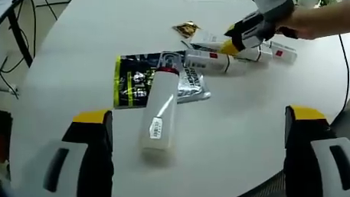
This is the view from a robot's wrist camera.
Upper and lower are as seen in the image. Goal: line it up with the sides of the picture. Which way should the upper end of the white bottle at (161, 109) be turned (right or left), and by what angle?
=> Turn it left by 9°
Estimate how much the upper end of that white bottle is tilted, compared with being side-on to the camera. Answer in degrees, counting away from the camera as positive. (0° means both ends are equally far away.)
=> 31
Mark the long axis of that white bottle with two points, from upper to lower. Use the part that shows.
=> (168, 67) and (155, 150)
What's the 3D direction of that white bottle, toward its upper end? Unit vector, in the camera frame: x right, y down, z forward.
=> (0.10, -0.83, 0.55)
